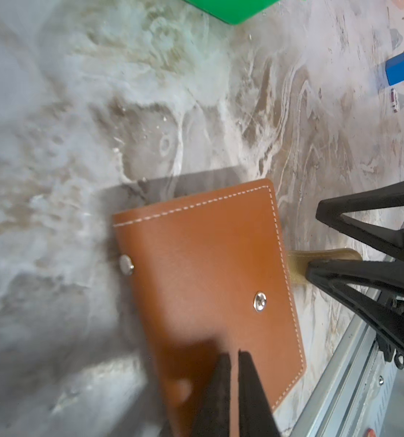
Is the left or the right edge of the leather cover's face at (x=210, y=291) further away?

Right

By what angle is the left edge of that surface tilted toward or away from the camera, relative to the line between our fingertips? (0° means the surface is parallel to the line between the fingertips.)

Toward by 42 degrees

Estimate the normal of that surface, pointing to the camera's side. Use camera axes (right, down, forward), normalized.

x=0.57, y=-0.08, z=-0.82

